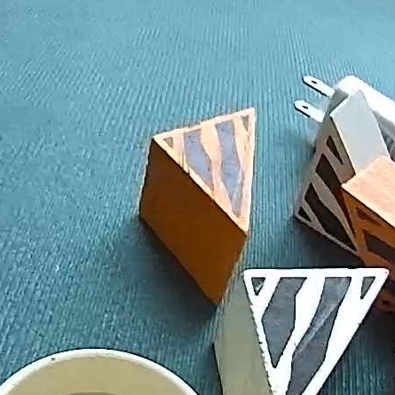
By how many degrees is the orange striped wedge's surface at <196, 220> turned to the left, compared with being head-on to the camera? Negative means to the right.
53

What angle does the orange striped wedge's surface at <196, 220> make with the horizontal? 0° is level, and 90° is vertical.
87 degrees.

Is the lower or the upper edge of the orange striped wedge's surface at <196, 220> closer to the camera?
The upper edge.

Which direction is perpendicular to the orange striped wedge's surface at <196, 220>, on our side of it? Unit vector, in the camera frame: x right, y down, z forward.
[-0.76, 0.27, -0.59]

